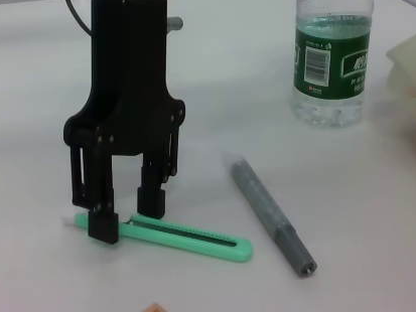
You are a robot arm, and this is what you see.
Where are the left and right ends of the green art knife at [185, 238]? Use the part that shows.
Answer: [119, 223] and [252, 253]
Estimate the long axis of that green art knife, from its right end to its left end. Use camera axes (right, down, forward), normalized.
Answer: (-0.96, -0.17, 0.23)
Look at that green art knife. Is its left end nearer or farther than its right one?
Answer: Farther
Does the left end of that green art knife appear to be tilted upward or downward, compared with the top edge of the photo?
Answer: Up
